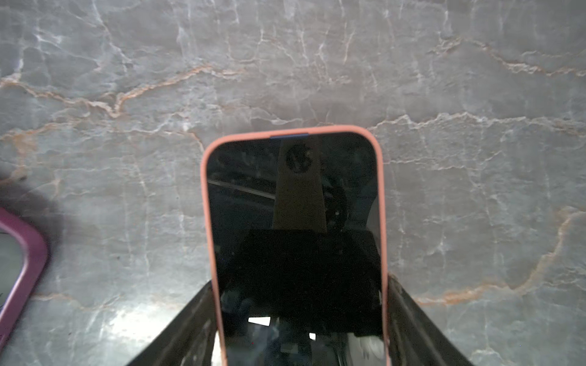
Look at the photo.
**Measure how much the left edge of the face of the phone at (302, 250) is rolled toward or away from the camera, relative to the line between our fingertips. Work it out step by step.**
Normal (right, down, forward): (-0.03, 0.07, -1.00)
Line between the fingertips: (1.00, 0.00, -0.03)
Result: 0 degrees.

